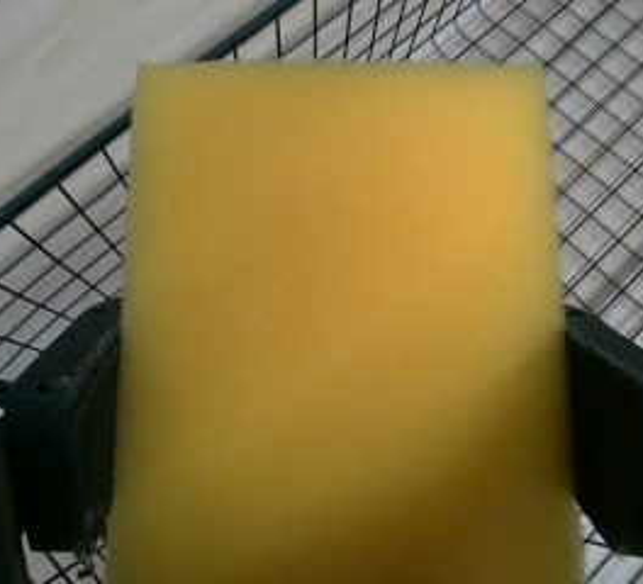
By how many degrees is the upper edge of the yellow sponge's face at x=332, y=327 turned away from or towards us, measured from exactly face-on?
3° away.
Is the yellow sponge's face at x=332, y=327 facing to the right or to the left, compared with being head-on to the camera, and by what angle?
6° right.
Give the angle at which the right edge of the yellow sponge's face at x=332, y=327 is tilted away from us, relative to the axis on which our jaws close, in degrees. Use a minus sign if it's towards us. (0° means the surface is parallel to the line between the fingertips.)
0
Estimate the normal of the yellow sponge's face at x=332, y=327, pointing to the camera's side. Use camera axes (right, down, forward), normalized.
x=0.08, y=-0.12, z=-0.99
